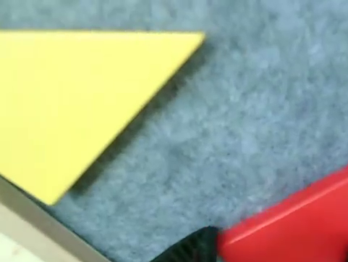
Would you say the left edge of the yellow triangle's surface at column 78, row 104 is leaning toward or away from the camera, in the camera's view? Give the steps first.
Normal (right, down, forward): [-0.12, 0.33, -0.94]
Result: Away.
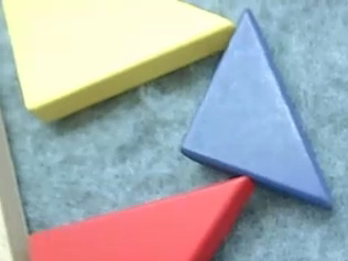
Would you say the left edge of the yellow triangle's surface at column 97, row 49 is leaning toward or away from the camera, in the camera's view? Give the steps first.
Normal (right, down, forward): [-0.43, -0.38, -0.82]
Result: Away.
